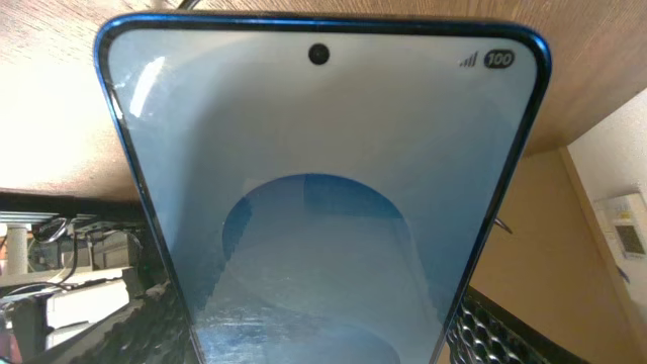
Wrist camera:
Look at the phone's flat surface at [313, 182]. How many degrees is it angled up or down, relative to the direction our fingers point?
5 degrees down.
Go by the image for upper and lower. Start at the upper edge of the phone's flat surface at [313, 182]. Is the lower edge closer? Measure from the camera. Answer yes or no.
No.
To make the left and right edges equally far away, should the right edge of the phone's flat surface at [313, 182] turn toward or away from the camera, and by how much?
Turn it 4 degrees away from the camera.
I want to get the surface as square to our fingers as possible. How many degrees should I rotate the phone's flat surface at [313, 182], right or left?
Turn it 1 degree right.
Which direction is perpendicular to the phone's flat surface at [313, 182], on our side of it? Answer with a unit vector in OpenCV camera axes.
(-0.03, 0.52, -0.86)
